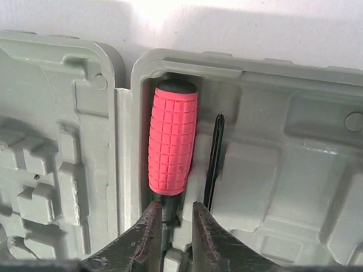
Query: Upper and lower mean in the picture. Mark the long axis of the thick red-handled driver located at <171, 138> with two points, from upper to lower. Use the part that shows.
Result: <175, 80> and <167, 195>
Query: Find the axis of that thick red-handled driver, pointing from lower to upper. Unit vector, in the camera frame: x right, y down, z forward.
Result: x=0.07, y=-0.95, z=-0.31
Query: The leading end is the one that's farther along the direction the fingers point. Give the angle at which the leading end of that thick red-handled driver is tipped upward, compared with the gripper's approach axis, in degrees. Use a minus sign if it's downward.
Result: 65
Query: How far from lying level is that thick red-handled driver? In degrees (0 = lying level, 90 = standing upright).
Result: 3 deg
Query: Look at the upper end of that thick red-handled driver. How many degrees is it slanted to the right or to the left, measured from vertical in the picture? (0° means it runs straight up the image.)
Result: to the right by 4 deg
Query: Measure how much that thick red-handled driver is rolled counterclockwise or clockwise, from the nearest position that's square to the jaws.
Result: clockwise by 4 deg
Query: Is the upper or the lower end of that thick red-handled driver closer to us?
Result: the upper end
